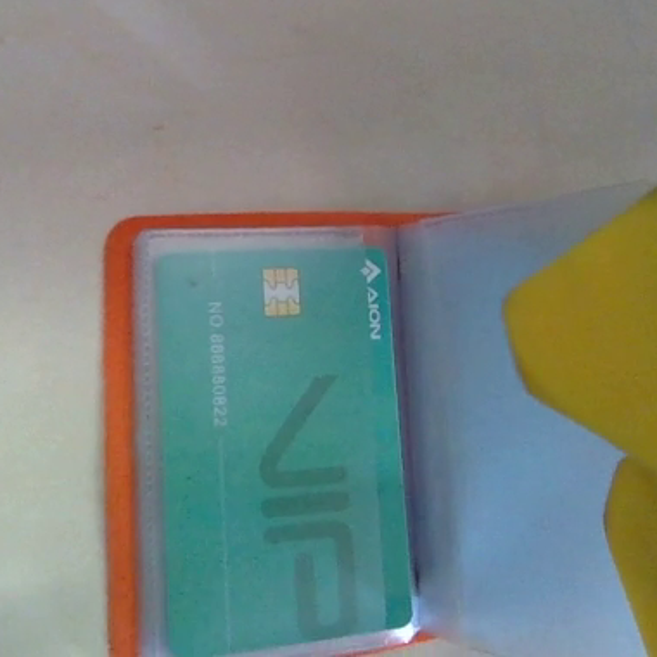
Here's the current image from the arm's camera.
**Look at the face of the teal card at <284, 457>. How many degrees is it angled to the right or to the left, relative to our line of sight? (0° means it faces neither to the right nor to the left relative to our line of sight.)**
12 deg to the right.

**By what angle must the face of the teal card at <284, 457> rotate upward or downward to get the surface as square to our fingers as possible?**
Turn it 35 deg downward.

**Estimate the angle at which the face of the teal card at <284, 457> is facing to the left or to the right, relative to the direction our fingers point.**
15 deg to the right.

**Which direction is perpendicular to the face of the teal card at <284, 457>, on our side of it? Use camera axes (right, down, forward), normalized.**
[0.27, -0.04, -0.96]

